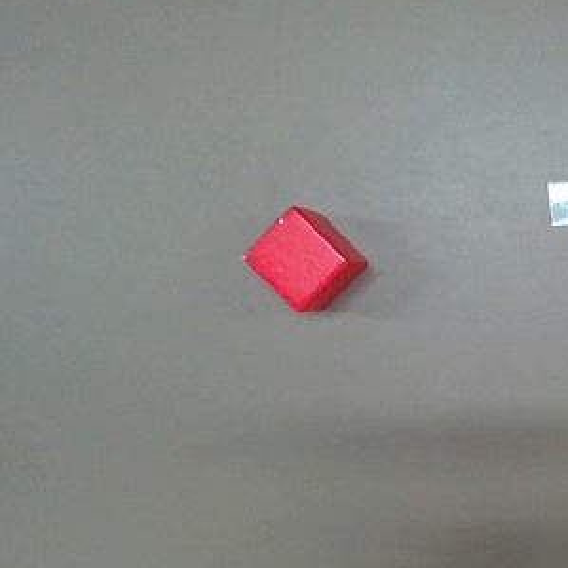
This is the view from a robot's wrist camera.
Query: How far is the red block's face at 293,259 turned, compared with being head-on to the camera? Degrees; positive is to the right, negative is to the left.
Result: -24
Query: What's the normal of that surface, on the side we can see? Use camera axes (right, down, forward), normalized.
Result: x=-0.42, y=0.03, z=-0.91
